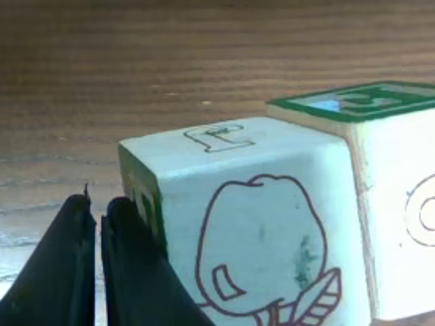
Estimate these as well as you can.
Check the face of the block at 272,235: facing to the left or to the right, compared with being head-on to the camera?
Right.
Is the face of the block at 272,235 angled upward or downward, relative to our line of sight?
Down.
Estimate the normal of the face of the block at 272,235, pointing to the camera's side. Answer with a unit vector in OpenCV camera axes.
[0.41, 0.22, -0.88]
